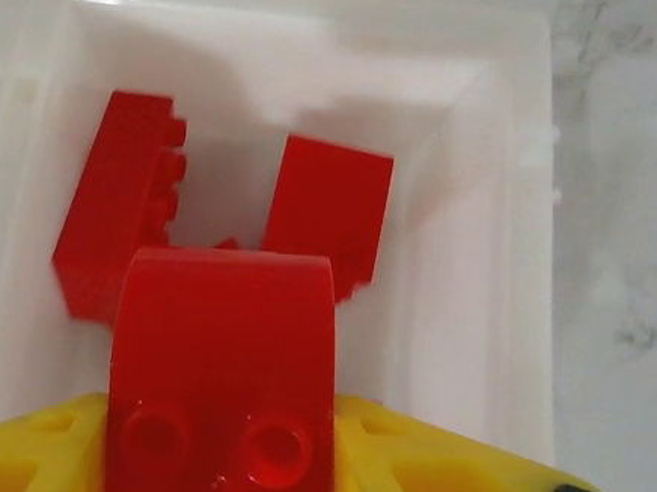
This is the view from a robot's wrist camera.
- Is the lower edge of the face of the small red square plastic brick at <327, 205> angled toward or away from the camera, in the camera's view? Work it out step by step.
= Normal (right, down, forward): (0.19, -0.20, -0.96)
Result: toward
